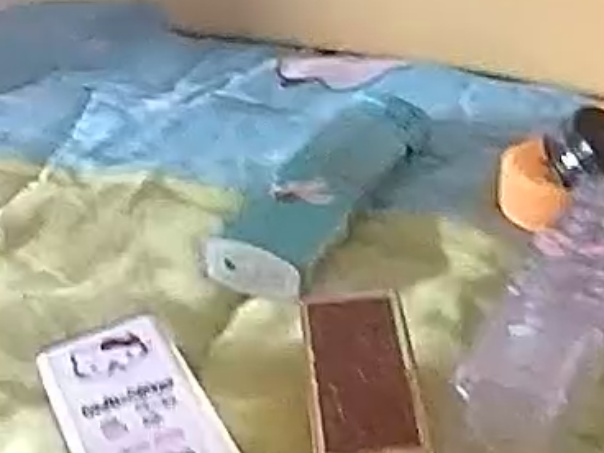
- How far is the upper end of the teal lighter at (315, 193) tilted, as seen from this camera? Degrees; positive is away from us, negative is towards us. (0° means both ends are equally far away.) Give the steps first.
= Ends: upper (407, 97); lower (225, 292)
Axis, lower to upper (right, down, forward): [0.45, -0.51, 0.74]
Result: 51
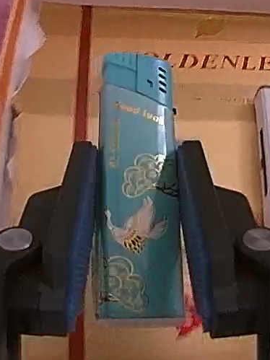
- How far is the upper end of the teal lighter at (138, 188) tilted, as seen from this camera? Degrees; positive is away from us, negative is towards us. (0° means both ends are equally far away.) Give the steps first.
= Ends: upper (134, 52); lower (142, 323)
Axis, lower to upper (right, down, forward): [-0.02, -0.96, 0.28]
Result: 17
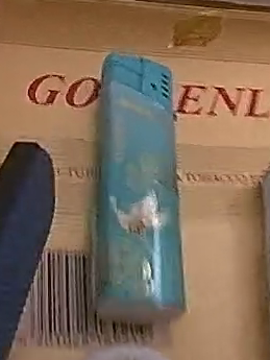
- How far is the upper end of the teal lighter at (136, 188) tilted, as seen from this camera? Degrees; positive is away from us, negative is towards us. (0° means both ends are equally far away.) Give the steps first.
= Ends: upper (134, 53); lower (141, 322)
Axis, lower to upper (right, down, forward): [-0.02, -0.87, 0.48]
Result: 30
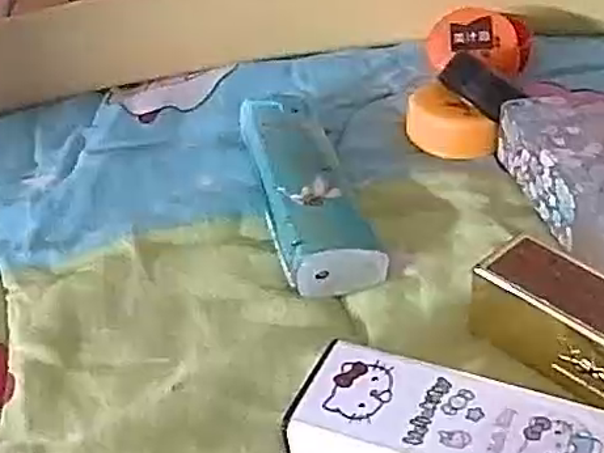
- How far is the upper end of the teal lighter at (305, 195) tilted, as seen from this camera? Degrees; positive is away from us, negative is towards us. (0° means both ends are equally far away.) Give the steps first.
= Ends: upper (264, 91); lower (348, 298)
Axis, lower to upper (right, down, forward): [-0.24, -0.59, 0.77]
Result: 54
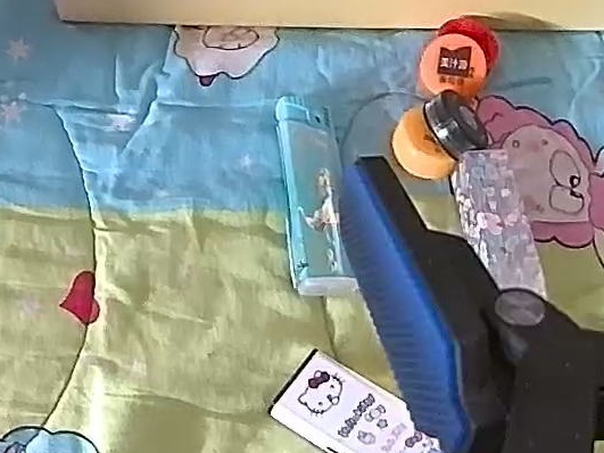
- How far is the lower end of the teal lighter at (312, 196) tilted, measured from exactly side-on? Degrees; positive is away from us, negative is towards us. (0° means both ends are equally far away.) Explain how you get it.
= Ends: lower (319, 298); upper (302, 93)
Axis, upper to lower (right, down, forward): [0.07, 0.87, -0.48]
Result: -32
